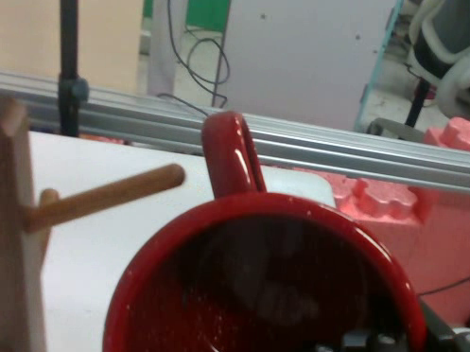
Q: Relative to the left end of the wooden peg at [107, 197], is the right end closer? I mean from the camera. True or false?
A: True
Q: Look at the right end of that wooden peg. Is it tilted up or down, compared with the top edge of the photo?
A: Up
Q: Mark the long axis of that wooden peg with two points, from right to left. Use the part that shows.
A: [184, 172] and [22, 225]
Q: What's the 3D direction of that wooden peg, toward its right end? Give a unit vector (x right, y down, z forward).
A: (0.93, -0.31, -0.21)
